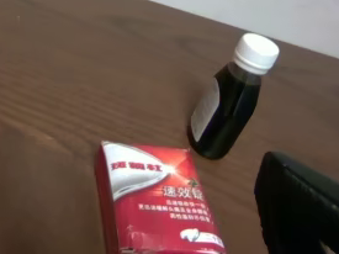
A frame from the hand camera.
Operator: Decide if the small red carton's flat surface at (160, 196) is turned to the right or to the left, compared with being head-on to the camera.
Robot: To the right
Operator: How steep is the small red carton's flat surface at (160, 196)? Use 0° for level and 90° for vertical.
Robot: 5 degrees
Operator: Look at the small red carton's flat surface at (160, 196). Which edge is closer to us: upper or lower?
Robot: The lower edge
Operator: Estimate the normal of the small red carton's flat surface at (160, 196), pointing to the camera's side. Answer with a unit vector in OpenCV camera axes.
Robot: x=0.27, y=-0.74, z=-0.61
